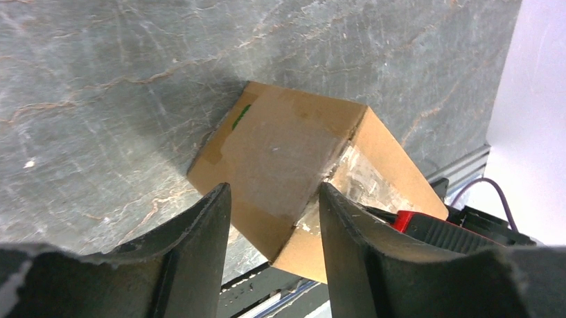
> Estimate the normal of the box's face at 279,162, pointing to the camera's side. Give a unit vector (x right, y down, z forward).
(-0.58, -0.44, -0.69)
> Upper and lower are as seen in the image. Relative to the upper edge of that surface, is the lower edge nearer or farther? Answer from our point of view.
Nearer
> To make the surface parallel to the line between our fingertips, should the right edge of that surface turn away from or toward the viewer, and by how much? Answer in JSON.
{"turn": "away", "degrees": 36}
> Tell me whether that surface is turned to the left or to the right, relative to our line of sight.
Left
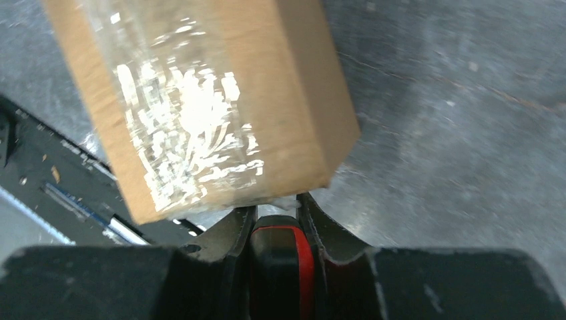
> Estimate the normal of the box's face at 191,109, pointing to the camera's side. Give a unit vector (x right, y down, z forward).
(-0.30, 0.24, -0.93)
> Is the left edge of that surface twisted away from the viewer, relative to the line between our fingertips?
Yes
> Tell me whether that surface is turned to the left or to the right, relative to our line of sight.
Left
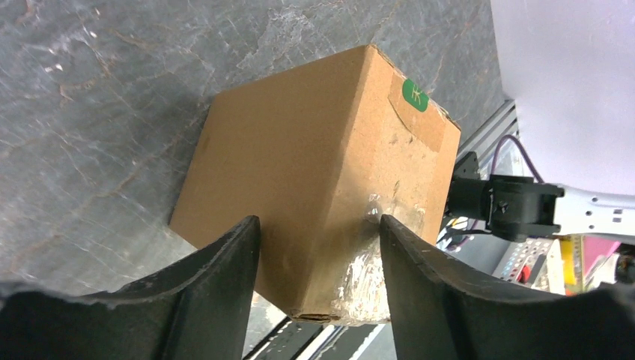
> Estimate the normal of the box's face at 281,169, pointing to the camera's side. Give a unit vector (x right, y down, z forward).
(-0.73, -0.28, -0.62)
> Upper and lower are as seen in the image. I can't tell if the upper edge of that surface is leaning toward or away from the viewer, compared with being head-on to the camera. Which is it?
Away
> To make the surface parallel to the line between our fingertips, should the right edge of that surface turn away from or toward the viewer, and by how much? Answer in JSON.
{"turn": "away", "degrees": 46}
